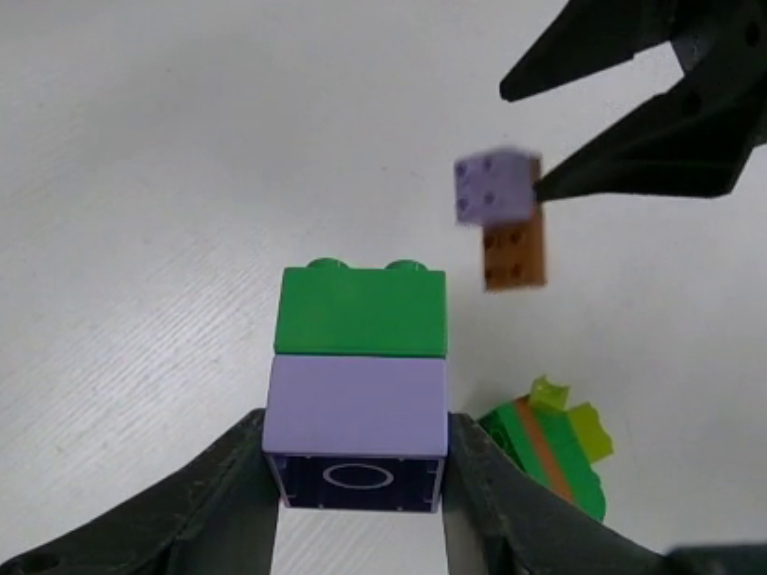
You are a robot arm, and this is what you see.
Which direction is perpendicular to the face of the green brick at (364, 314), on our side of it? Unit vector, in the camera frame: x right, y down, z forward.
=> x=0.00, y=-0.58, z=-0.81
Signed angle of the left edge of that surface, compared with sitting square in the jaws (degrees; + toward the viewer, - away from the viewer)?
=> 1
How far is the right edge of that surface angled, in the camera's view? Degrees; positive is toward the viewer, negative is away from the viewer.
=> 1
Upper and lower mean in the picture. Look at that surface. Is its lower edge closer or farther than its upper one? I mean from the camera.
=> Closer
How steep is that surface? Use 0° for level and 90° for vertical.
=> 21 degrees
